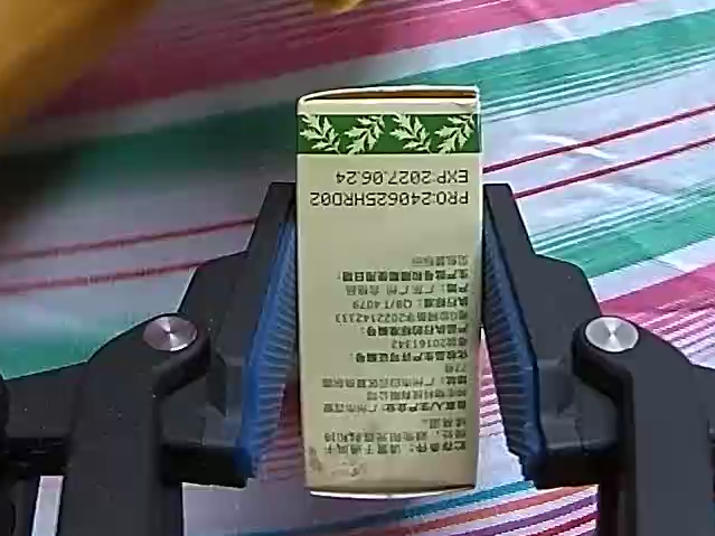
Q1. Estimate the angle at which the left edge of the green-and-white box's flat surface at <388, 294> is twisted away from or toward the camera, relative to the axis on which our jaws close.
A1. Toward by 1 deg

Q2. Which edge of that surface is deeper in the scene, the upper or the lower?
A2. Lower

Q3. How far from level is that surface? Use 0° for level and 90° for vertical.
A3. 4 deg

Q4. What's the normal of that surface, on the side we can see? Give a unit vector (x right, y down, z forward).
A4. (-0.02, 0.16, -0.99)

